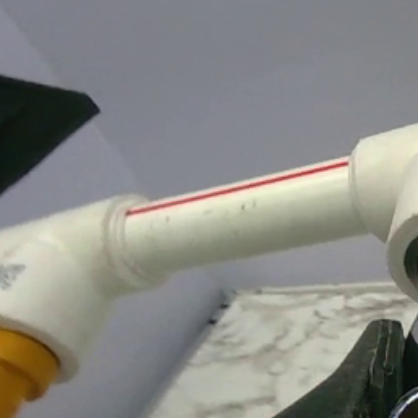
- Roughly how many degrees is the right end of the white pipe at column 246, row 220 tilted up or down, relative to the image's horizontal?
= Up by 13 degrees
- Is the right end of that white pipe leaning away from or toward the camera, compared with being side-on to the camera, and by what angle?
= Toward the camera by 31 degrees
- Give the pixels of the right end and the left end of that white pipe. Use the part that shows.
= column 356, row 196 and column 125, row 247
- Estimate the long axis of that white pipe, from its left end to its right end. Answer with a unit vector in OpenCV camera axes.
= (0.82, -0.21, -0.53)
